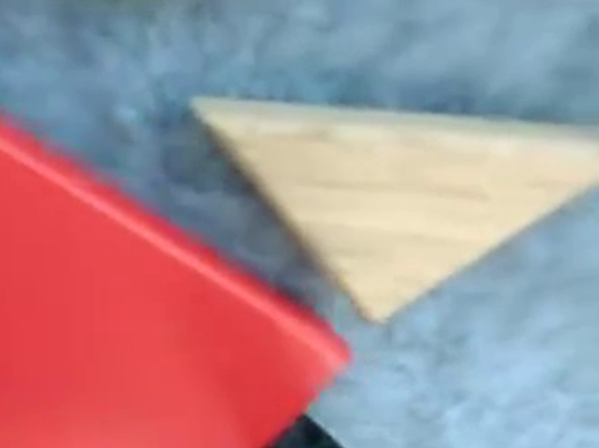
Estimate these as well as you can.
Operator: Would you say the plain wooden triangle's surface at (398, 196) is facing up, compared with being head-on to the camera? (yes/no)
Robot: No.
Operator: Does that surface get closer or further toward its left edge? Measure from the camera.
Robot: Closer.
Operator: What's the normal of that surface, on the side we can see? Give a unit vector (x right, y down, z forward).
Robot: (0.24, 0.42, -0.87)
